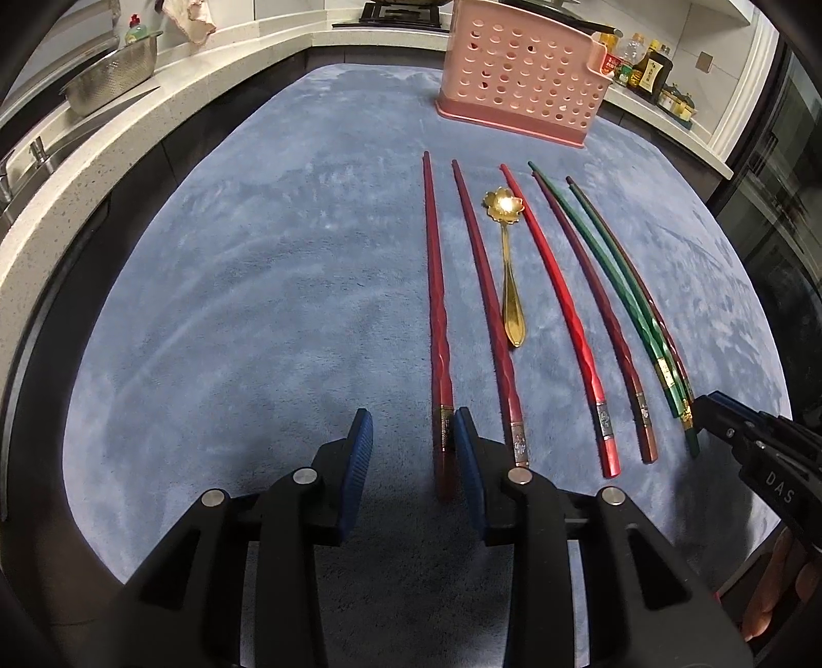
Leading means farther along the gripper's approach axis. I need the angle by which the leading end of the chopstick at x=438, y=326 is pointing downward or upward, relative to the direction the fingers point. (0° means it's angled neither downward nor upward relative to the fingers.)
46° up
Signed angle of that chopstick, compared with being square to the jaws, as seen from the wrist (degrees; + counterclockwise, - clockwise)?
0
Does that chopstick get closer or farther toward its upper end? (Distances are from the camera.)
farther
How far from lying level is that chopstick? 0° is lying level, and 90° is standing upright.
0°
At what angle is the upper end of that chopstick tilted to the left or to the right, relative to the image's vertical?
3° left
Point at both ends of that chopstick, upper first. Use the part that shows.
x=425, y=151 and x=445, y=501
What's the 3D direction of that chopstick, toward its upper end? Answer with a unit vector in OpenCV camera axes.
[-0.01, -0.88, 0.48]
